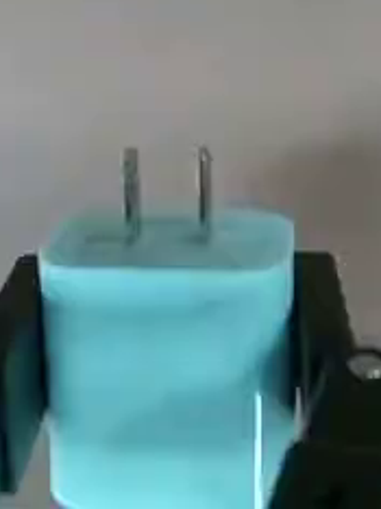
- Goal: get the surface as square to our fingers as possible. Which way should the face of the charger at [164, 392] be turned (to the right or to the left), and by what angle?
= turn it right by 4°
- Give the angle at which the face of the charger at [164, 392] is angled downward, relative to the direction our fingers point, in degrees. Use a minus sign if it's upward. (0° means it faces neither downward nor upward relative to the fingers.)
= 1
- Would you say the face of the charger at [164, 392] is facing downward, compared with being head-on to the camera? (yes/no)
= yes
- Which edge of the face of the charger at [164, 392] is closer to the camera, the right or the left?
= right
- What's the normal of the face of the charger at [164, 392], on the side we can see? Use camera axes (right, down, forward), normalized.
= [-0.11, 0.42, -0.90]
